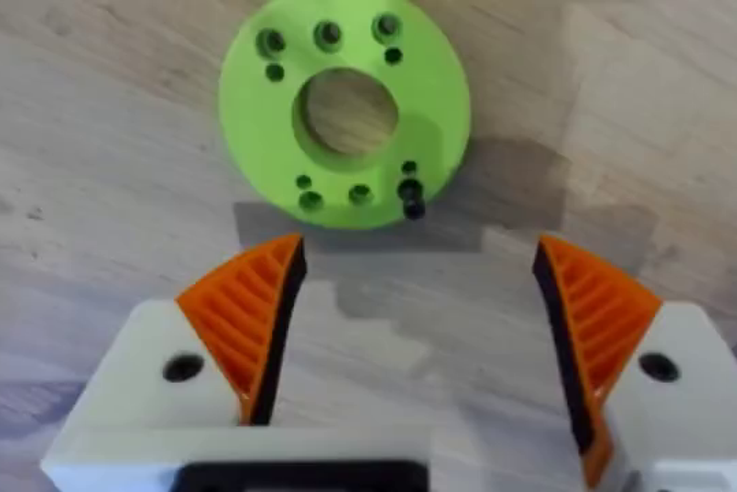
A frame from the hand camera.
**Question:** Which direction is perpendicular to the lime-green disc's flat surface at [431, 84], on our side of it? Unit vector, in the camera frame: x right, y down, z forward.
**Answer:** x=-0.02, y=0.53, z=-0.85

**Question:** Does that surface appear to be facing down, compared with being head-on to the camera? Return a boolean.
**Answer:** true

